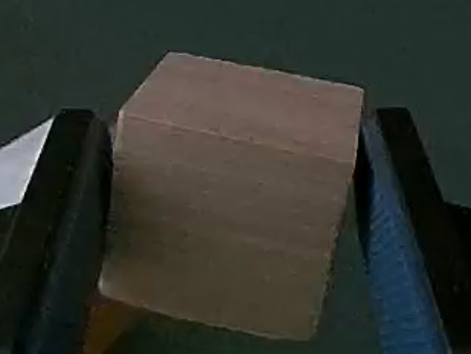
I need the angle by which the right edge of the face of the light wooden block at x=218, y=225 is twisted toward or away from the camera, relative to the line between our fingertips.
11° toward the camera.
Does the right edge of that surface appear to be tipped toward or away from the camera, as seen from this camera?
Toward the camera.
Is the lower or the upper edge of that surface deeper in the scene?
The lower edge.
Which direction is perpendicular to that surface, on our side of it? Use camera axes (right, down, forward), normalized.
[-0.19, 0.47, -0.86]
